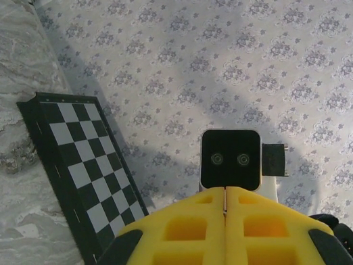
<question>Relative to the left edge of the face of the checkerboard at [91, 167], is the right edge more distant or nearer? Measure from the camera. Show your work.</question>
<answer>Normal (right, down, forward): x=0.86, y=-0.42, z=-0.29
Result: more distant</answer>
